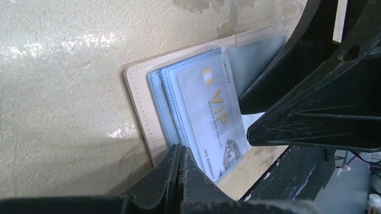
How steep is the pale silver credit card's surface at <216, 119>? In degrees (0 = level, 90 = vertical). 2°.
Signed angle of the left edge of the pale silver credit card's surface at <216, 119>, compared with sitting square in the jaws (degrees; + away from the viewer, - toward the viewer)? -44
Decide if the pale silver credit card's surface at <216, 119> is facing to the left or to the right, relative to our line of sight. Right.
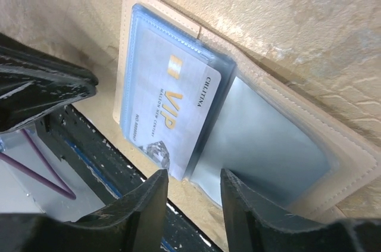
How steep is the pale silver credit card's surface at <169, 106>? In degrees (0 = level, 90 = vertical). 2°.
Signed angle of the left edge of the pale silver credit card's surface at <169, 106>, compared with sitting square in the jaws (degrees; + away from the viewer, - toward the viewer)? 36
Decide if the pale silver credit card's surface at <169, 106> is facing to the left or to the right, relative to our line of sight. Left.
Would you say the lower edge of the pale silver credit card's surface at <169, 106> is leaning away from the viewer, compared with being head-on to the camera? Yes.
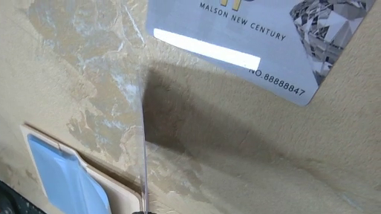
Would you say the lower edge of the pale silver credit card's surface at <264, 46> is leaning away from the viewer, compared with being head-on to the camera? Yes.
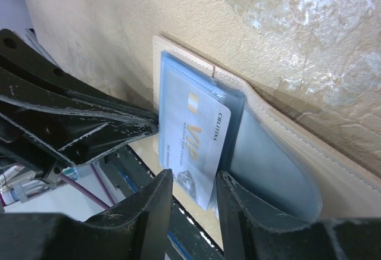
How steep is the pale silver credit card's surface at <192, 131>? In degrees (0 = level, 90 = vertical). 0°.
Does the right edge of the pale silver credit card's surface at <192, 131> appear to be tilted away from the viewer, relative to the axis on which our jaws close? No.
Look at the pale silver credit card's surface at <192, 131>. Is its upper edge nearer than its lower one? Yes.
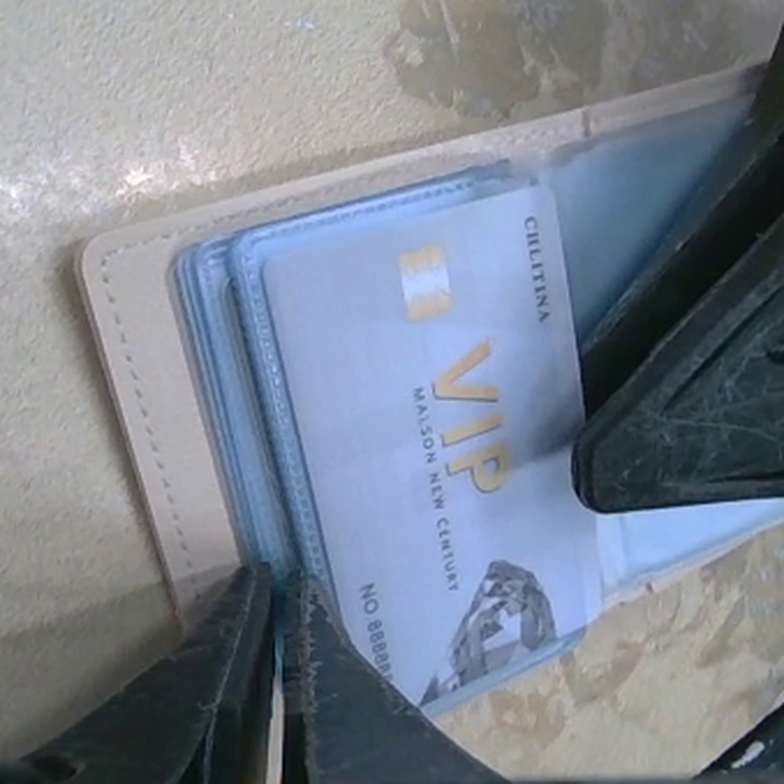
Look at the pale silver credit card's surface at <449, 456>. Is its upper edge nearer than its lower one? Yes.
